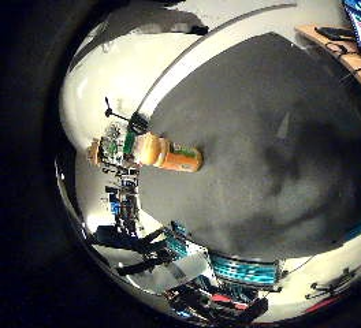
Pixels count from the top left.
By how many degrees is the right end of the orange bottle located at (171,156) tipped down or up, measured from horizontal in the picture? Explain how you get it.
Ends: right (201,163); left (140,147)
Result: down by 14°
